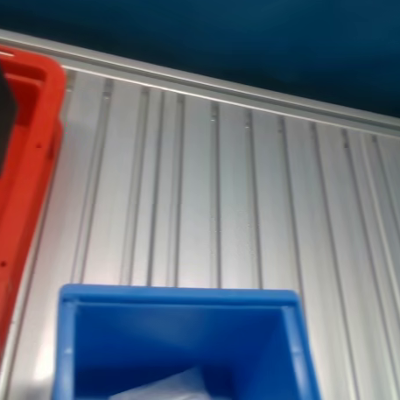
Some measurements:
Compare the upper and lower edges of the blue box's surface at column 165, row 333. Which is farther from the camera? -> the lower edge
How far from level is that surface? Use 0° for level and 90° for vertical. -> 87°
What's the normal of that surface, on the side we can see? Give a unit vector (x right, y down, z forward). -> (0.09, 0.81, -0.58)
